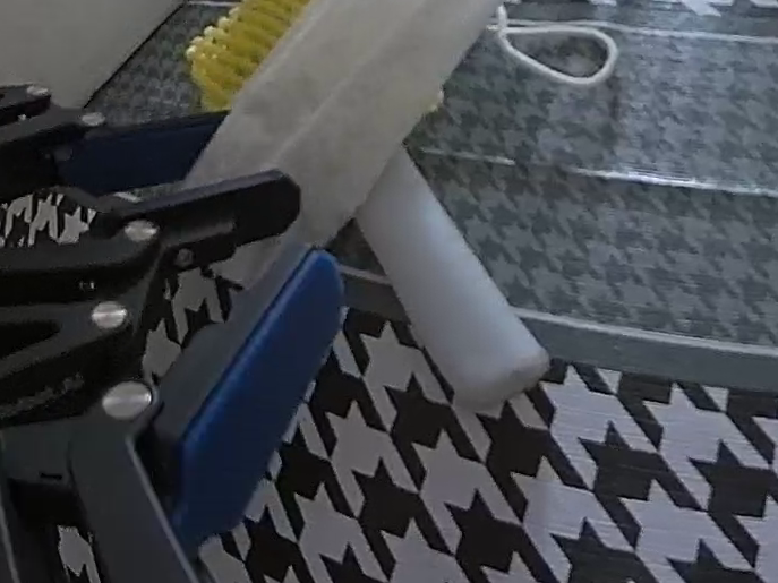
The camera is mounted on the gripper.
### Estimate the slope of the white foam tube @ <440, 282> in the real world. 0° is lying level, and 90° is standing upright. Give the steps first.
Ends: upper <372, 164>; lower <514, 396>
Axis, lower to upper (right, down, forward): (-0.37, -0.72, 0.59)
Up: (-0.37, -0.47, -0.81)
Result: 0°

